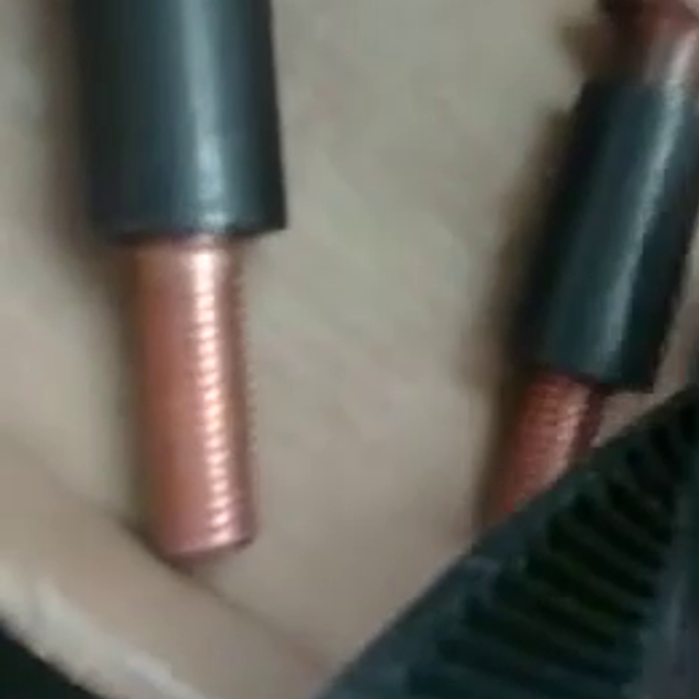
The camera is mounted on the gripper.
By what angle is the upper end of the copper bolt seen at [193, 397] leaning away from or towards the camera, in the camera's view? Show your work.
Ends: upper [181, 239]; lower [206, 559]
Axis, lower to upper (right, down, forward): [-0.10, -0.99, -0.04]
Result: Towards by 3°.
